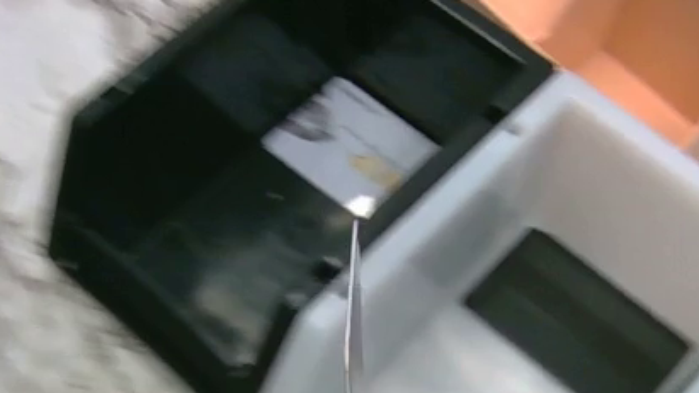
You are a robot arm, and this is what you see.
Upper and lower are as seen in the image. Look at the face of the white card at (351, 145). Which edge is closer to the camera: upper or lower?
The lower edge.
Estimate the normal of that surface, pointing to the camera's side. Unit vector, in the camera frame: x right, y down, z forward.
(-0.05, -0.55, -0.84)
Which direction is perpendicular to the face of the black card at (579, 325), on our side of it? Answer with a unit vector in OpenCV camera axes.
(-0.07, -0.54, -0.84)
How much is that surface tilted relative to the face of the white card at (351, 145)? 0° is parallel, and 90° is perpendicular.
1°.
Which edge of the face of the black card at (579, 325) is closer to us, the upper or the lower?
The lower edge.
